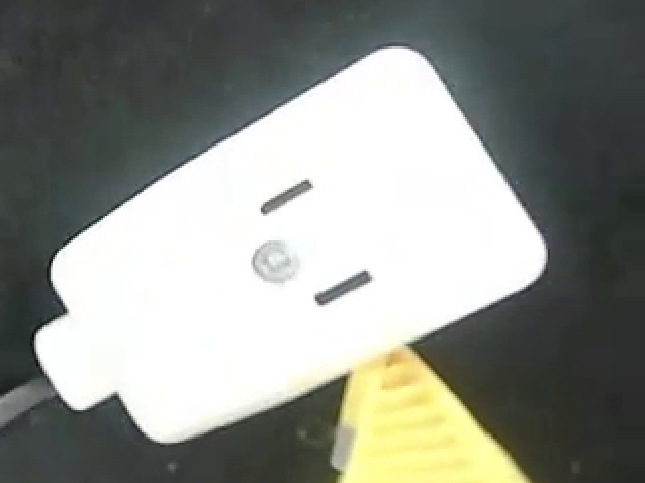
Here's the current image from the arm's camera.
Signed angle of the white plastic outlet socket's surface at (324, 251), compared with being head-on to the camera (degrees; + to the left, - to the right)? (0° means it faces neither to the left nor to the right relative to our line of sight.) -3
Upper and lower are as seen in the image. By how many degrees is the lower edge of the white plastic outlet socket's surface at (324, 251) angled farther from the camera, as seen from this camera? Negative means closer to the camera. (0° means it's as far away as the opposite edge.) 7
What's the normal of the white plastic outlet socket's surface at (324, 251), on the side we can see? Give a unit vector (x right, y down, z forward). (0.05, 0.11, -0.99)
